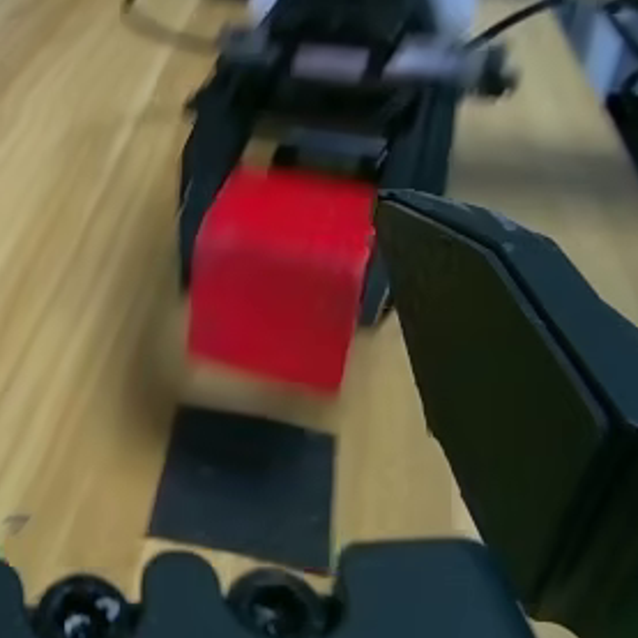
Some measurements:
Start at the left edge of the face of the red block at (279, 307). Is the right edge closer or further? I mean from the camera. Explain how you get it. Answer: Normal (right, down, forward): x=-0.15, y=0.46, z=-0.87
Result: Closer.
